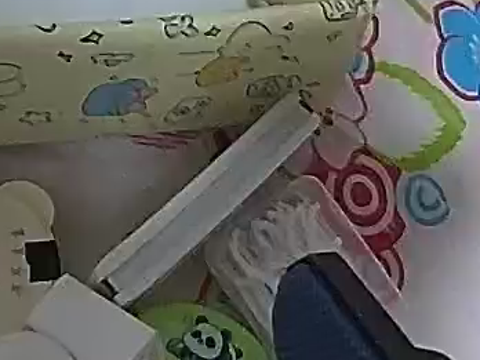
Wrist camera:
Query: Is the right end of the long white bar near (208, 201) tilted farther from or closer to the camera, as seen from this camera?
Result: farther
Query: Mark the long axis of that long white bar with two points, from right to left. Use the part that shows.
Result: (310, 104) and (102, 294)
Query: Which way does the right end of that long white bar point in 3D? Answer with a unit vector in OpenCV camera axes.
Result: (0.65, -0.59, 0.48)
